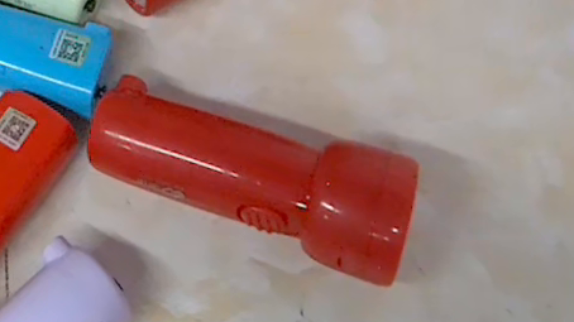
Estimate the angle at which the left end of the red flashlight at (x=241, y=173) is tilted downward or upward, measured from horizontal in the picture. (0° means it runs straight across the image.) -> 20 degrees up
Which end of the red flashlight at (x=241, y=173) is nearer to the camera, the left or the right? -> Right
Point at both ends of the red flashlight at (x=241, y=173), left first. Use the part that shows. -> (x=92, y=120) and (x=408, y=233)
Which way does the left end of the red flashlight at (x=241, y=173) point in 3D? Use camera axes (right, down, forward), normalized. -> x=-0.95, y=-0.29, z=0.11
